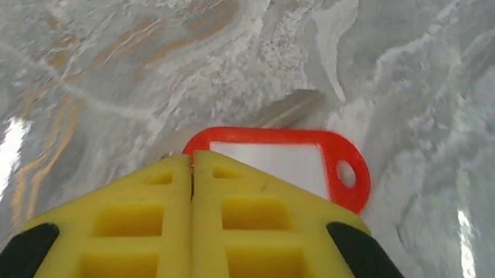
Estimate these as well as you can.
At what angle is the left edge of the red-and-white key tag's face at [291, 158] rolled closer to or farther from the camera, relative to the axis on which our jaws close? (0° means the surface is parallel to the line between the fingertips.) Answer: closer by 3°
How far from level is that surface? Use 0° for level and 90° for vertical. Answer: 3°
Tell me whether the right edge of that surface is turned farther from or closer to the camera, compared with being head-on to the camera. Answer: farther
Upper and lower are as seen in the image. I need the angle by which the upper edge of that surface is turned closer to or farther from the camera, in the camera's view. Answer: farther by 12°
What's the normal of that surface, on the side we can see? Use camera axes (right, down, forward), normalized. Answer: [0.16, -0.24, -0.96]
